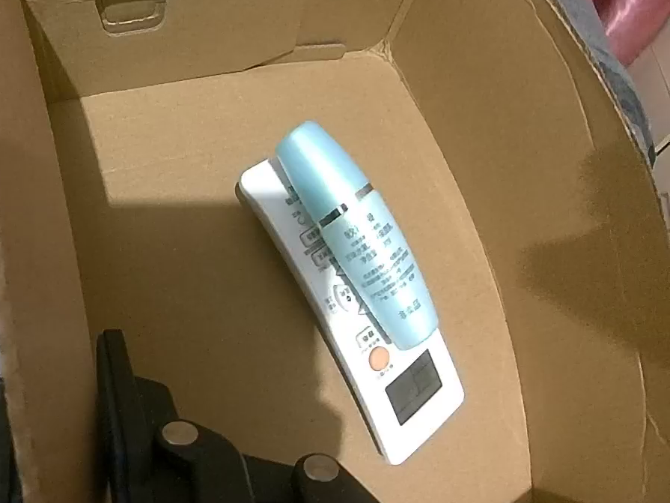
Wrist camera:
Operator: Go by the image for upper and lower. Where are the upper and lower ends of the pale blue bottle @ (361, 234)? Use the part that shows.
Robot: (292, 130) and (419, 344)
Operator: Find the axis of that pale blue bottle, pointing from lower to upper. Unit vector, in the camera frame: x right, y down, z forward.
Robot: (-0.54, -0.84, -0.01)
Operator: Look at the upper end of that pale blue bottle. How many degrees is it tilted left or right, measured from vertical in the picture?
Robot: 31° left
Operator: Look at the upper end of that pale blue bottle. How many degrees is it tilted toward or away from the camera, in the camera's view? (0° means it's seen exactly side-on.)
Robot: 1° toward
